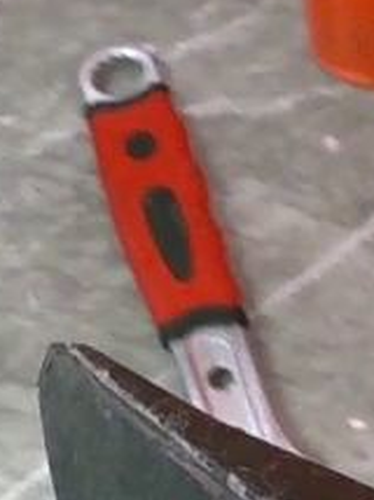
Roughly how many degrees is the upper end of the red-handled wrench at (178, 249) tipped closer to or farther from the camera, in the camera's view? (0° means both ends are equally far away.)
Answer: farther from the camera by 28 degrees
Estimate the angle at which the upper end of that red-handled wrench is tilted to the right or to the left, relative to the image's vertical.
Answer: to the left by 20 degrees
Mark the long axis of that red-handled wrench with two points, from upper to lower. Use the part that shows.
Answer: (105, 49) and (253, 460)
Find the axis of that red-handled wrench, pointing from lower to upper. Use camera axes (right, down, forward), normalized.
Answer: x=-0.29, y=-0.84, z=0.45
